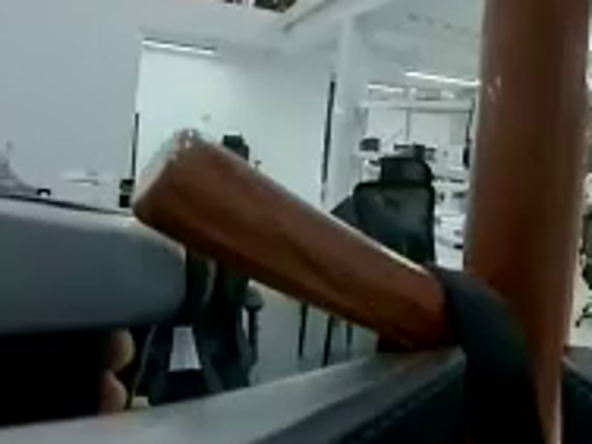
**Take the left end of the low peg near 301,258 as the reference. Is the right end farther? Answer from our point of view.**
Yes

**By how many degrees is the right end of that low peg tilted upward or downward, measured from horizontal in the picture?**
Downward by 29°

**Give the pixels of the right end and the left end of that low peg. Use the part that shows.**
452,334 and 150,165

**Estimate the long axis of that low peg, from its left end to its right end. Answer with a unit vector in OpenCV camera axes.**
(0.83, 0.50, 0.24)

